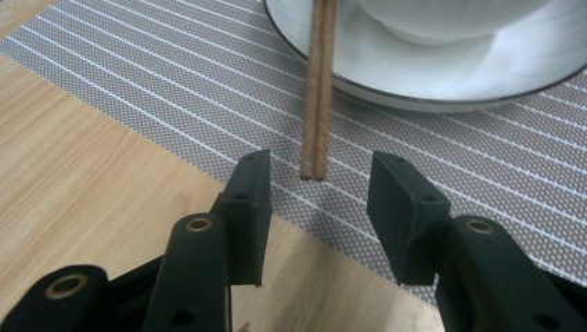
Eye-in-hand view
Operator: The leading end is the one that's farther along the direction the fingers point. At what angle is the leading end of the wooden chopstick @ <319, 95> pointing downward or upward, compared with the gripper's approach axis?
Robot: 54 degrees up
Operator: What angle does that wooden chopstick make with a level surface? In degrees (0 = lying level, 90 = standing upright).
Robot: 9 degrees
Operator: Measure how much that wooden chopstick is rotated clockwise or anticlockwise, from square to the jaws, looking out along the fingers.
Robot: 5 degrees clockwise
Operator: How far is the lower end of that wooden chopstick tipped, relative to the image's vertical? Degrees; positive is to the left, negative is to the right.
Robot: 3
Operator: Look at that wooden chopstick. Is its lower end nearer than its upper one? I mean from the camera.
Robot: yes
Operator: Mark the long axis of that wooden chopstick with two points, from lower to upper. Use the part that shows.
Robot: <314, 180> and <324, 0>
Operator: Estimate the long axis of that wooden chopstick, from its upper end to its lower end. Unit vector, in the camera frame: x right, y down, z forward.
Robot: (-0.08, 0.95, -0.31)
